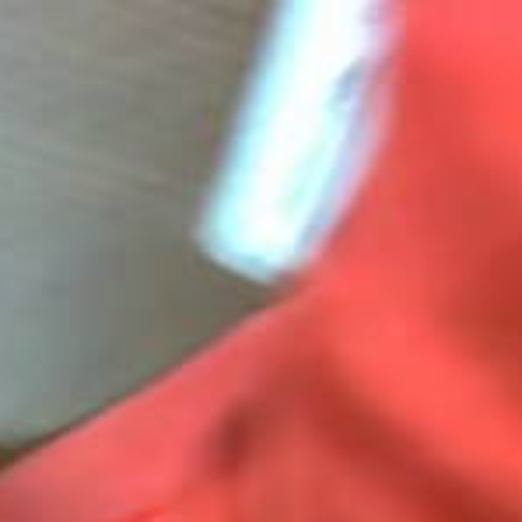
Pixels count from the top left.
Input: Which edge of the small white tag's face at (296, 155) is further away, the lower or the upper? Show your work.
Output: Normal (right, down, forward): x=-0.17, y=0.45, z=-0.88
Result: The lower edge
